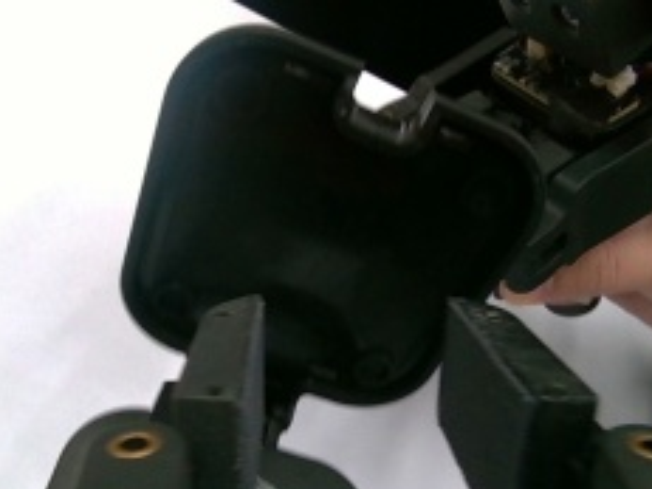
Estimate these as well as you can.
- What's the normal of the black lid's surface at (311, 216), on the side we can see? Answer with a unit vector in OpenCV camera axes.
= x=-0.05, y=0.48, z=-0.87
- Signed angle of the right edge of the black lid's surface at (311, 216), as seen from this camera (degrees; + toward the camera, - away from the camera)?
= 4
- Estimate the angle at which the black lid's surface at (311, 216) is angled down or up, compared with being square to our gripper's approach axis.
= 20 degrees down.
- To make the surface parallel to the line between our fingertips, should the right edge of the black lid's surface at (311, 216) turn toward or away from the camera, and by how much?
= Turn it 5 degrees away from the camera.
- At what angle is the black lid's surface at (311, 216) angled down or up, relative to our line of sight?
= 26 degrees down.
